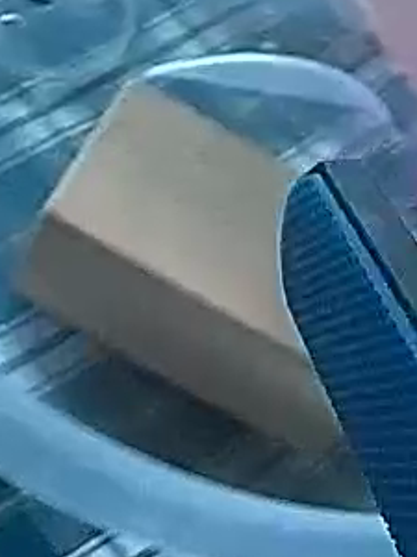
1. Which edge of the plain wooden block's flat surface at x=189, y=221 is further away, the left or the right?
the right edge
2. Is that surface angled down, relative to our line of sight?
no
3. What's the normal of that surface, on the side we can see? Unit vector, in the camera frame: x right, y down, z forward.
x=0.32, y=-0.40, z=-0.86
